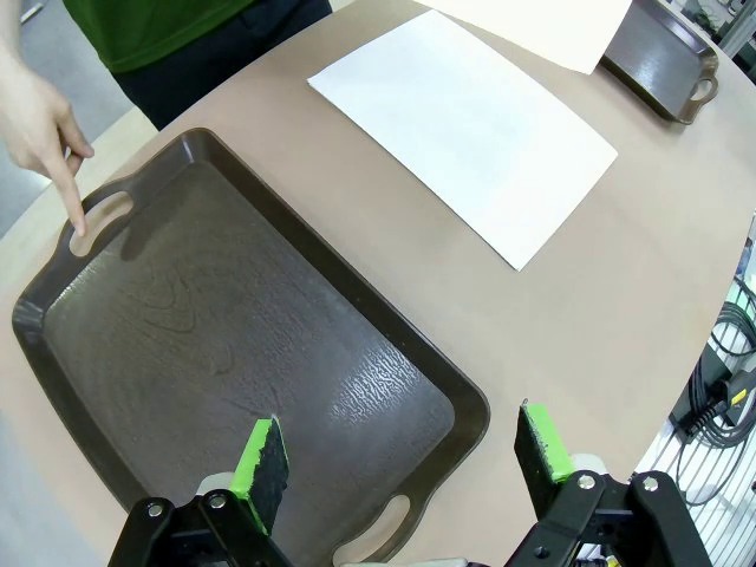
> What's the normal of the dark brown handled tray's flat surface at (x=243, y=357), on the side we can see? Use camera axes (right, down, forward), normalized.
x=0.06, y=-0.27, z=-0.96
